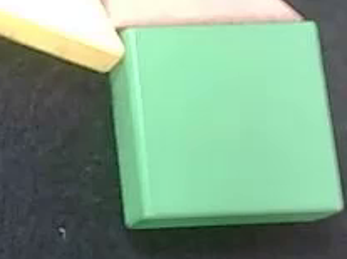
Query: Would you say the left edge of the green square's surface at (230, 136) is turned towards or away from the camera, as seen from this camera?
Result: towards
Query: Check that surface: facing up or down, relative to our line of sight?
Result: up
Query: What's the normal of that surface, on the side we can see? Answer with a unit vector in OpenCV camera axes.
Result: x=0.41, y=-0.31, z=-0.86
